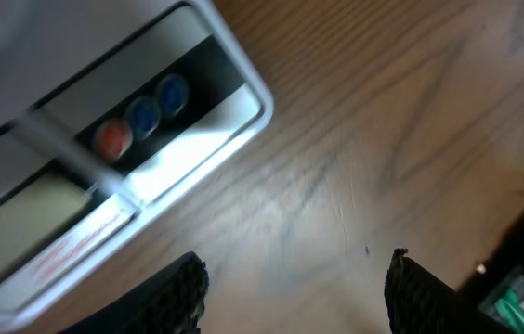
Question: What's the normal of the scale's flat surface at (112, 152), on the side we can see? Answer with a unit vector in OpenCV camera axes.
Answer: (0.36, 0.37, -0.86)

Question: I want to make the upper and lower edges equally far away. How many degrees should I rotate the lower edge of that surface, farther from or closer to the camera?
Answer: turn it 19 degrees closer to the camera

